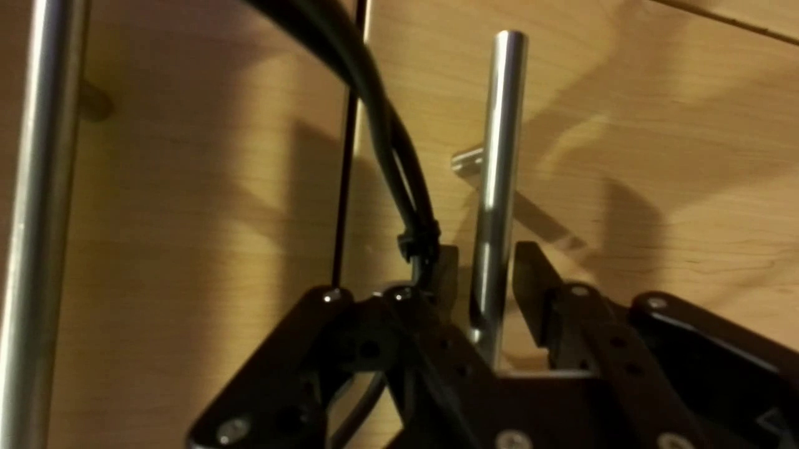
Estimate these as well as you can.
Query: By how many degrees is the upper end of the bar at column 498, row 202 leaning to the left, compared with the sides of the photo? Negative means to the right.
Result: -4
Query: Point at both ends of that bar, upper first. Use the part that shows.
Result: column 511, row 30 and column 485, row 365
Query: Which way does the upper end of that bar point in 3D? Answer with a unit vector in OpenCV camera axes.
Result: (0.08, -1.00, 0.02)
